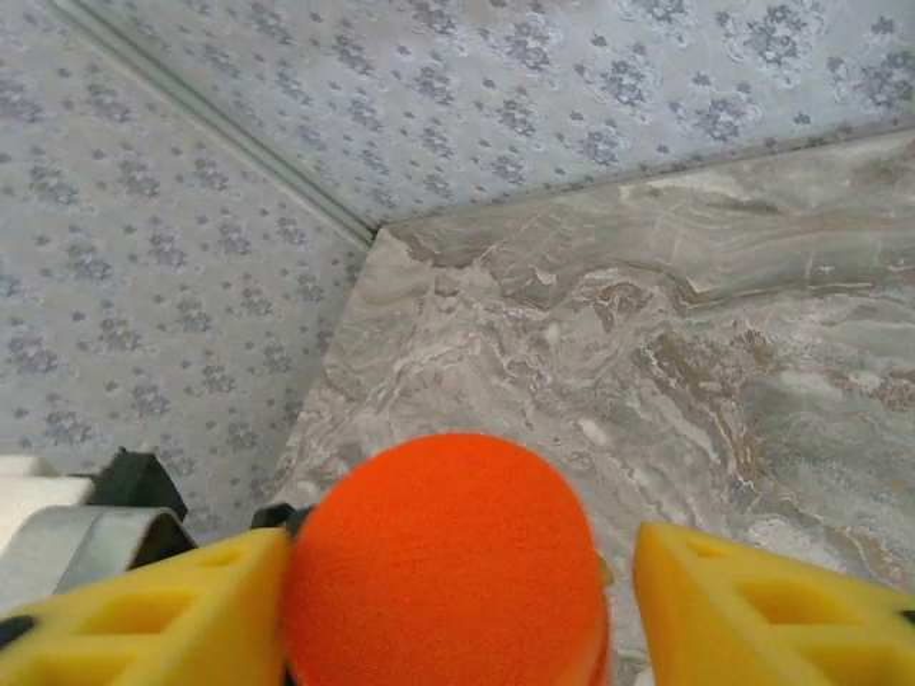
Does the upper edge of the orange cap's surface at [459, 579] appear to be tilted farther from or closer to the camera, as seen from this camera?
farther from the camera
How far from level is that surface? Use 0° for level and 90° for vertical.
41 degrees
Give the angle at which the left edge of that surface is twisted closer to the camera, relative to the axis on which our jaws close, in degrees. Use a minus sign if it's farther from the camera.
3
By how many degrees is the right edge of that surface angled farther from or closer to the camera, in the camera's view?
farther from the camera by 2 degrees
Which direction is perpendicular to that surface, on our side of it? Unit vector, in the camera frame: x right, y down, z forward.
(0.03, -0.68, -0.73)
